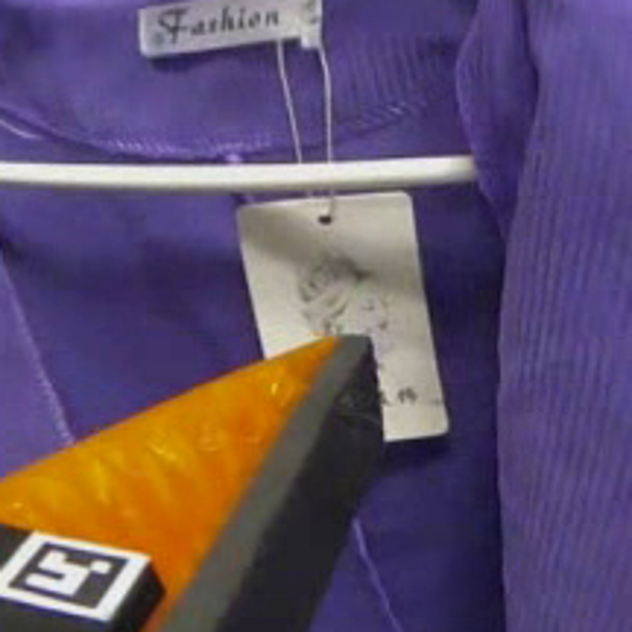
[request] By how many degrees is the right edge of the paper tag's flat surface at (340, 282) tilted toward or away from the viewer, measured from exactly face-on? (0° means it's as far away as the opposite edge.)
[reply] 5 deg toward the viewer
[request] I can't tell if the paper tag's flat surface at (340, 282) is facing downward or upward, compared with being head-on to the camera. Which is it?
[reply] downward
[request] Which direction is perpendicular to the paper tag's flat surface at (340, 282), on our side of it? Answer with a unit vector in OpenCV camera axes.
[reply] (-0.11, 0.33, -0.94)
